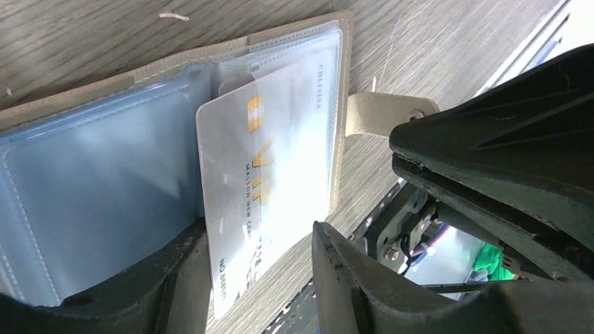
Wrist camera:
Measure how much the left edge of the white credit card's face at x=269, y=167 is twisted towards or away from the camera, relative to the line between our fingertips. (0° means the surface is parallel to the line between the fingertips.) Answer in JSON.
{"direction": "towards", "degrees": 49}

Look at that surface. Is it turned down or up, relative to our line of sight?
Down.

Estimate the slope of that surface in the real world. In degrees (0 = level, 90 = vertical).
5 deg.

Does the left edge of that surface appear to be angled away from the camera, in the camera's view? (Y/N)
N

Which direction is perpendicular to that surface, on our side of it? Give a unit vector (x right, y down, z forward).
(0.80, 0.32, -0.51)

